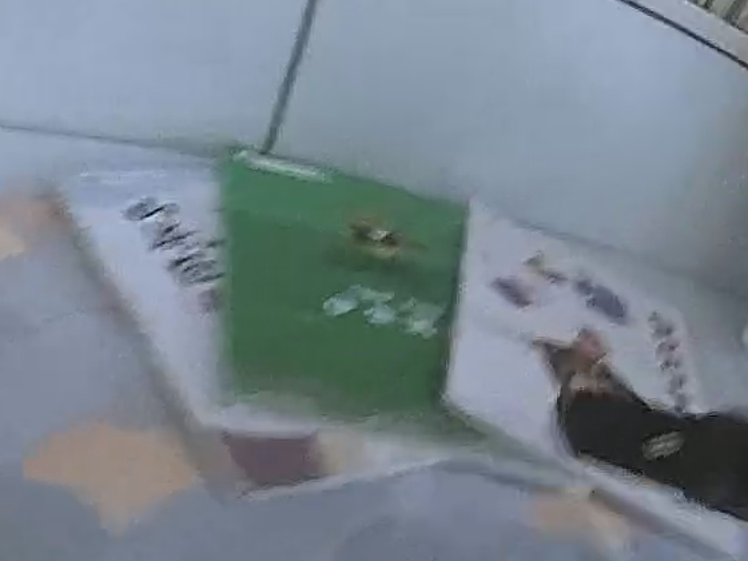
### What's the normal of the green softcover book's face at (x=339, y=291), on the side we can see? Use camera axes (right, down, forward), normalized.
[0.36, -0.79, -0.50]

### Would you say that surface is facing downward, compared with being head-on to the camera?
No

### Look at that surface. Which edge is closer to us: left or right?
The left edge

